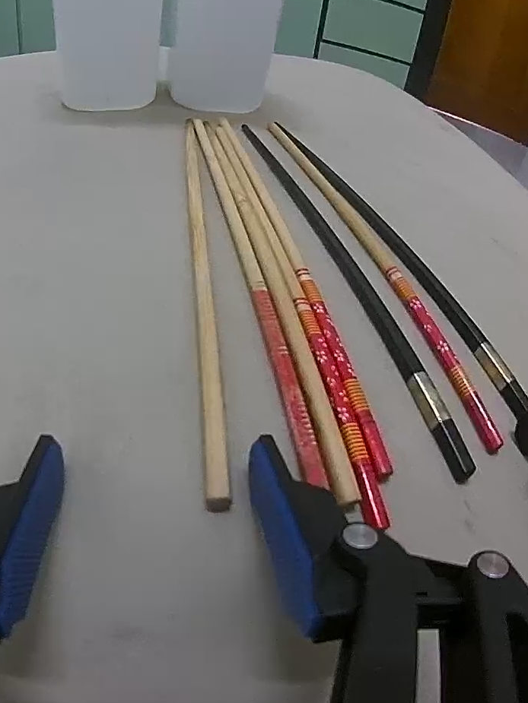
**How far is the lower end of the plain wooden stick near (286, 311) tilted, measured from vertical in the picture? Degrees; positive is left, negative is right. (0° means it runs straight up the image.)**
-20

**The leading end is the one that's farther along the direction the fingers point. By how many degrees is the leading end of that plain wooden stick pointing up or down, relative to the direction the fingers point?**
33 deg up

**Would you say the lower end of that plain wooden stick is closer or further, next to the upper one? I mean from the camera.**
closer

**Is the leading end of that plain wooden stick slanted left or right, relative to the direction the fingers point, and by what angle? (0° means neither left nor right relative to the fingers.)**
5 deg left

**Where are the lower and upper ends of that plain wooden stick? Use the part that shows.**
(349, 505) and (207, 124)

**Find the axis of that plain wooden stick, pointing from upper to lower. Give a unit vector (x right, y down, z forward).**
[0.23, 0.77, -0.60]

